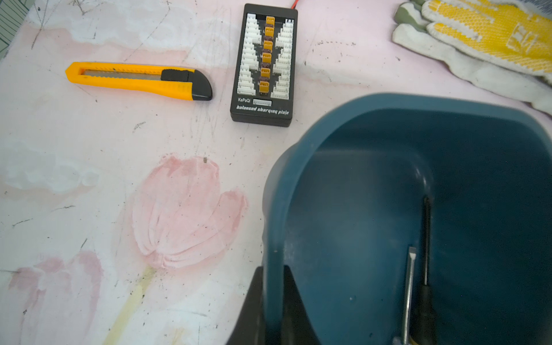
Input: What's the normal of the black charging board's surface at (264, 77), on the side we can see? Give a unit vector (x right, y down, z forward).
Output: [0.06, -0.25, -0.97]
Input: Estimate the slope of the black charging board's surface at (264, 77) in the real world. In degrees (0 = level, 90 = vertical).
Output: 1 deg
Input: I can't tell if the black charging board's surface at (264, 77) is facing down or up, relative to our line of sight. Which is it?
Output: up
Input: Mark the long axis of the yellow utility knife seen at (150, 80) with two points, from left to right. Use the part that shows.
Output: (65, 69) and (212, 87)
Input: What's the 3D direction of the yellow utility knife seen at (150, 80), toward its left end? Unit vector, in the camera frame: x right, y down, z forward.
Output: [-0.99, -0.13, 0.01]
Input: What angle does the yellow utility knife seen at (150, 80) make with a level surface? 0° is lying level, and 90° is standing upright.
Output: 2 deg
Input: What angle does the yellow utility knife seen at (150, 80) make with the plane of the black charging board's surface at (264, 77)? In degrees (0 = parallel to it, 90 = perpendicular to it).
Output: 2 deg
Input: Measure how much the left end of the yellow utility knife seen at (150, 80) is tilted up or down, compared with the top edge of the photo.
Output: 7 deg up
